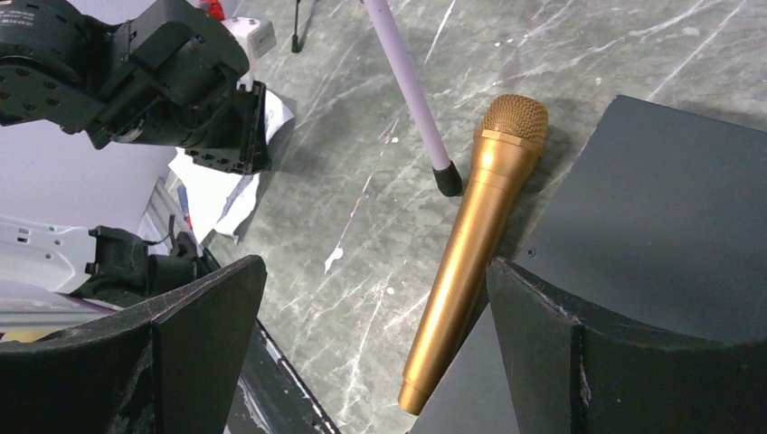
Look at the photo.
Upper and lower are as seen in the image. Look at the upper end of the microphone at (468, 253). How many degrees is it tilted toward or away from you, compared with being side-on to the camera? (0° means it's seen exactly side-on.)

10 degrees toward

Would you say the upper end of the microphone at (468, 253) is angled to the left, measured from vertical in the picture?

no

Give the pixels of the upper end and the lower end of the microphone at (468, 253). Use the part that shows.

(526, 97) and (409, 412)

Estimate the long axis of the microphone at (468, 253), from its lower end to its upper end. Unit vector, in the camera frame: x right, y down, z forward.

[0.32, -0.94, -0.13]

